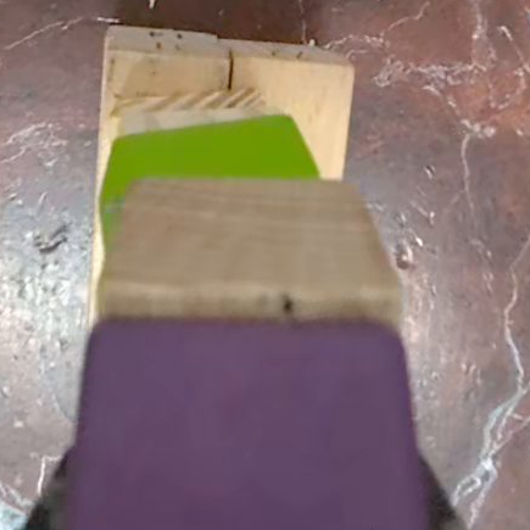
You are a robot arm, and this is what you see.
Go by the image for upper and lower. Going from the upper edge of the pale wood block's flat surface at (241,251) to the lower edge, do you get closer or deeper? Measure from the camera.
Closer
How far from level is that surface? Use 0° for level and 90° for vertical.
81 degrees
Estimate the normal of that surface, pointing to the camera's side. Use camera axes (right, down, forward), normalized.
x=0.02, y=-0.83, z=-0.56
